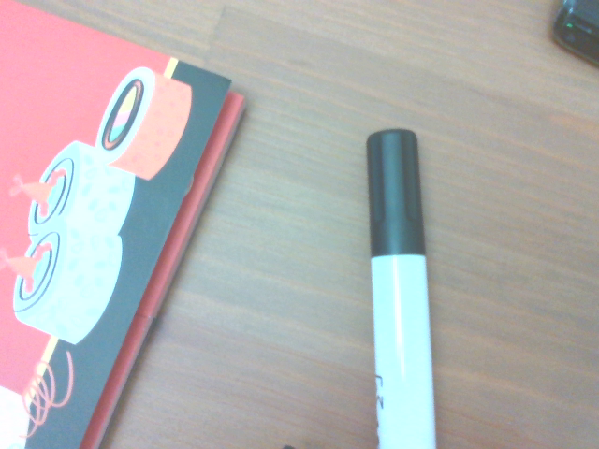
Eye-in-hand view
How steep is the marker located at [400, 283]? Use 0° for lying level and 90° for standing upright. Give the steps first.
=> Ends: upper [390, 130]; lower [412, 448]
Axis, lower to upper (right, down, forward): [-0.04, -0.99, 0.12]
Up: [0.02, -0.11, -0.99]
Result: 1 deg
